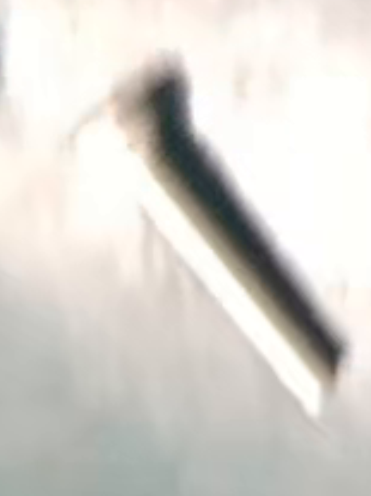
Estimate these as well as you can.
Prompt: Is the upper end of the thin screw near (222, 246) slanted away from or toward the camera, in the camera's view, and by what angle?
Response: toward the camera by 8°

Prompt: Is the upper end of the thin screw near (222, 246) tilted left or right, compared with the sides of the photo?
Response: left

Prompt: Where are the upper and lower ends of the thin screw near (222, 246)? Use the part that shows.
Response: (110, 96) and (335, 398)

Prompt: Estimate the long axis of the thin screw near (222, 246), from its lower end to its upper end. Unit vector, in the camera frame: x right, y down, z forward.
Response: x=-0.63, y=-0.77, z=-0.12

